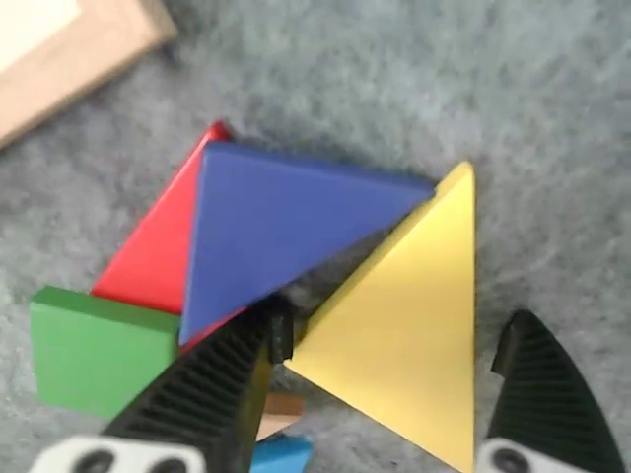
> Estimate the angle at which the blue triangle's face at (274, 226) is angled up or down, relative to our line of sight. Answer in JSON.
{"direction": "down", "degrees": 28}
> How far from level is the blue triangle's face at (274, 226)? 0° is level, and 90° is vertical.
6 deg
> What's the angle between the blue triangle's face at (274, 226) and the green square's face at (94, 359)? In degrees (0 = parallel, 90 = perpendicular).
4 deg
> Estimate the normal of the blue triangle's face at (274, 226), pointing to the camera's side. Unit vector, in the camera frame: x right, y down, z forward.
[0.01, 0.50, -0.87]
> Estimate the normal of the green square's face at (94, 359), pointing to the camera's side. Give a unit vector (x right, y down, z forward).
[-0.06, 0.47, -0.88]
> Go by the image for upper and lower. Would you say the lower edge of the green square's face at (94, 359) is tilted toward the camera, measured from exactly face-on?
no
